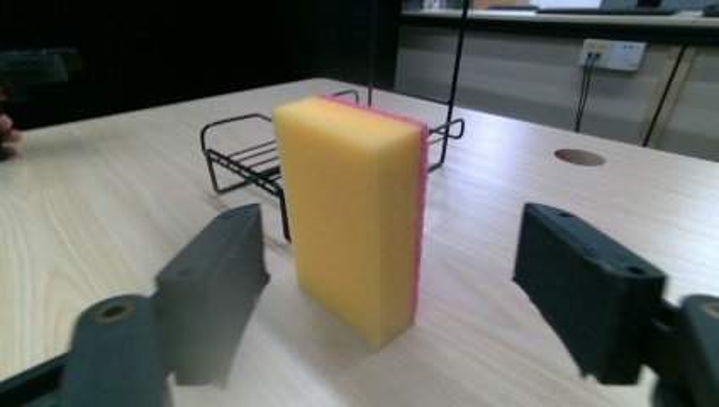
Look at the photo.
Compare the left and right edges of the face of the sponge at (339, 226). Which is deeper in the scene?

Left.

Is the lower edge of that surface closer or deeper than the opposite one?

Deeper.

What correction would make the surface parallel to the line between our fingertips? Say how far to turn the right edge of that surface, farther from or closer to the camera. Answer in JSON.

{"turn": "farther", "degrees": 46}

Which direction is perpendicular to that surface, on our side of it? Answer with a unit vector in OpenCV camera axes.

[-0.72, 0.38, -0.58]

